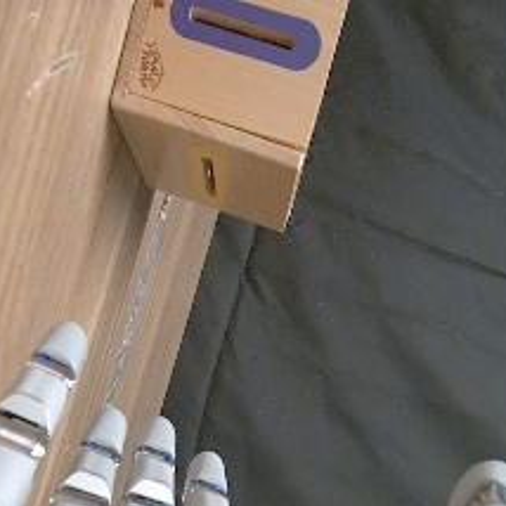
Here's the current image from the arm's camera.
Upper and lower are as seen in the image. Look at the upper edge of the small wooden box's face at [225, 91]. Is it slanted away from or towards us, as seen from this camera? Away
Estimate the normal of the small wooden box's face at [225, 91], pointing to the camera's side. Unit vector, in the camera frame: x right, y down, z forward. [0.04, -0.21, -0.98]
